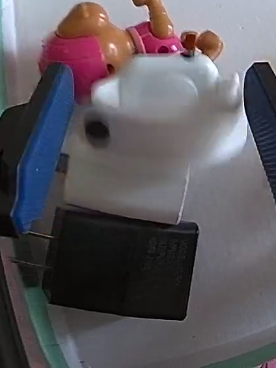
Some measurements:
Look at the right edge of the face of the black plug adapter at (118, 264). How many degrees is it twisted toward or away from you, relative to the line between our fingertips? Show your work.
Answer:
Normal (right, down, forward): (0.18, 0.01, -0.98)
Line between the fingertips: (1.00, 0.01, -0.03)
Result: Away by 12 deg
